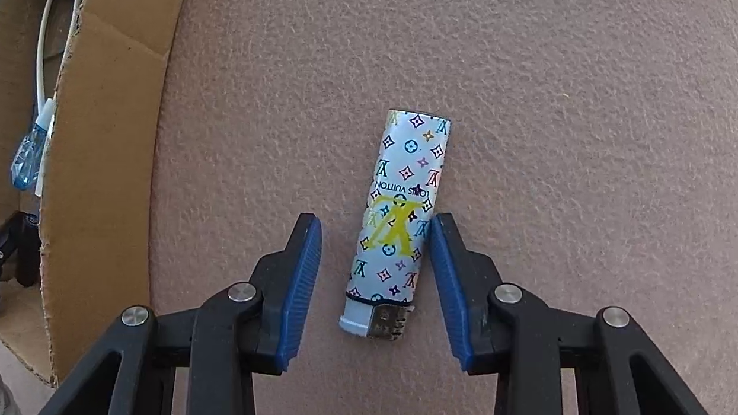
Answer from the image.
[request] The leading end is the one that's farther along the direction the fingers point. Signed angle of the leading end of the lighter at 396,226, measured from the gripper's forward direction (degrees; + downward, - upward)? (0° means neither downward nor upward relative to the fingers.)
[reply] -64
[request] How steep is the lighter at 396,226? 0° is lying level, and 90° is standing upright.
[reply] 2 deg
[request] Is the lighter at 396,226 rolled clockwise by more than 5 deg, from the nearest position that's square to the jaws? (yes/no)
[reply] yes
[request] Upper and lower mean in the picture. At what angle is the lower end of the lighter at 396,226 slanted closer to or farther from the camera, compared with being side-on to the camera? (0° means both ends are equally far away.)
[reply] 3 deg farther from the camera
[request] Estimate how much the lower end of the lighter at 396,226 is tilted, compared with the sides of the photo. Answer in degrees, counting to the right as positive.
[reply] -14
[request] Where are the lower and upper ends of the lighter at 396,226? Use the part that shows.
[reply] 367,338 and 423,112
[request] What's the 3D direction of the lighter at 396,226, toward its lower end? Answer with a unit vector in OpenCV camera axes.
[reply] [-0.24, 0.97, 0.02]
